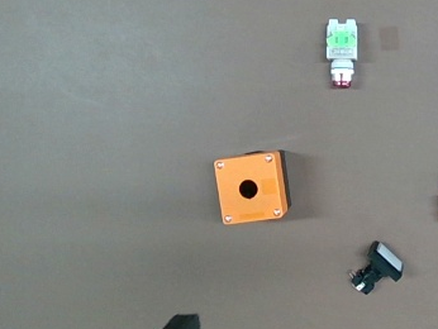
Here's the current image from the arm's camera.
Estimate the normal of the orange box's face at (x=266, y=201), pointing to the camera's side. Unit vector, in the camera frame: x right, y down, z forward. x=-0.29, y=0.09, z=-0.95
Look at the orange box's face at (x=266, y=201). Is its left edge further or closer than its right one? further
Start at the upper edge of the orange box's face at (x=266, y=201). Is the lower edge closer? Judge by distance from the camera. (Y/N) N
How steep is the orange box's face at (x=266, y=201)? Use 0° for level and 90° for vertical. 1°
